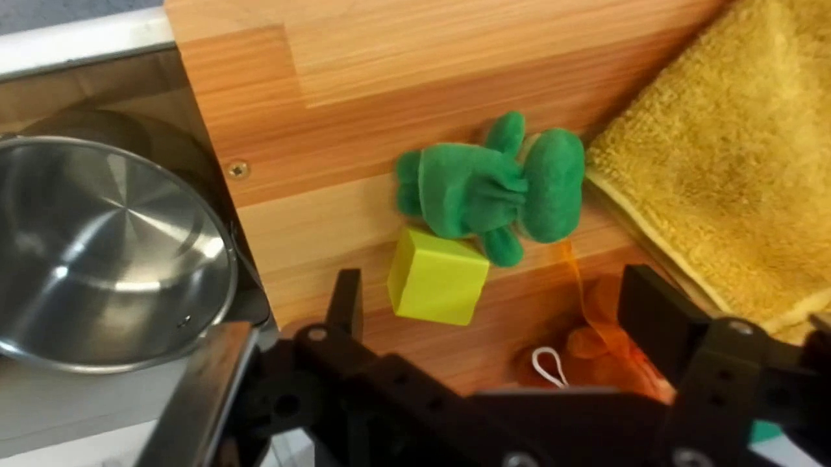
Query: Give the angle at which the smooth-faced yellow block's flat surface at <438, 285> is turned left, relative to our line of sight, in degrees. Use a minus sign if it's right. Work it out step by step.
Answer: Normal (right, down, forward): (0.12, 0.36, -0.92)
Result: -11
